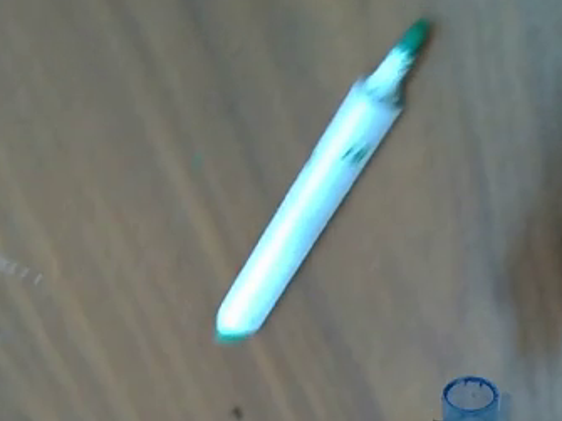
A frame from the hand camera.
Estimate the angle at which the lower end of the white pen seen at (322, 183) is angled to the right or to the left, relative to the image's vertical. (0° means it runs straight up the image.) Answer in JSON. {"direction": "left", "degrees": 32}
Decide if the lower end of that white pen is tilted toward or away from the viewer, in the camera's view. Away
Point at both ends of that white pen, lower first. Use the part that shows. (224, 343) and (424, 20)
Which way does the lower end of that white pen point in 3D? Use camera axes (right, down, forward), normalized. x=-0.43, y=0.73, z=0.54
